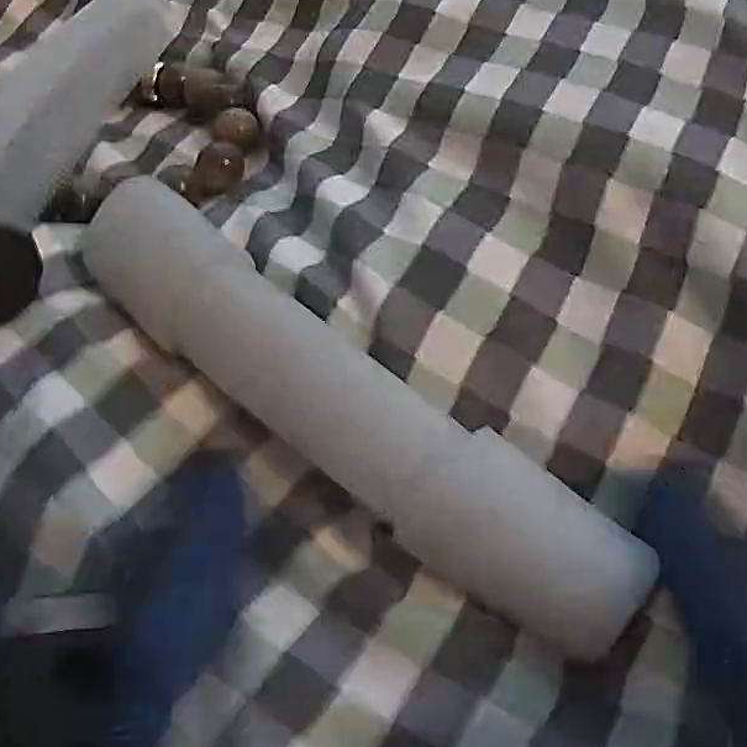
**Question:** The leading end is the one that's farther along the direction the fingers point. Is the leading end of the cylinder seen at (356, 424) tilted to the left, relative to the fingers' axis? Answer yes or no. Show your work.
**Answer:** Ends: left (99, 207); right (628, 622)
Axis, right to left (right, down, forward): (-0.76, -0.57, 0.32)
Fingers: (0.09, -0.39, 0.92)
Result: yes

